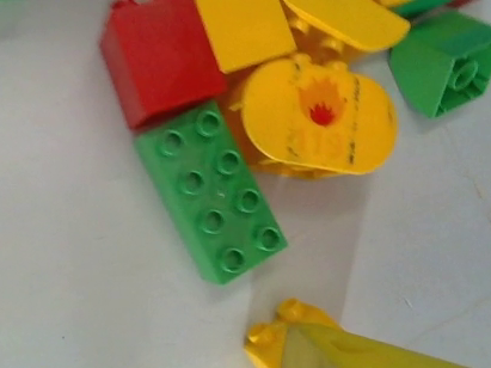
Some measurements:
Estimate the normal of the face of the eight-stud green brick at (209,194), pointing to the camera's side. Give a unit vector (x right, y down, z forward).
[0.39, -0.05, -0.92]
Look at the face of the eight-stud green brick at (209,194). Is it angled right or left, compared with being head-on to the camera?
right
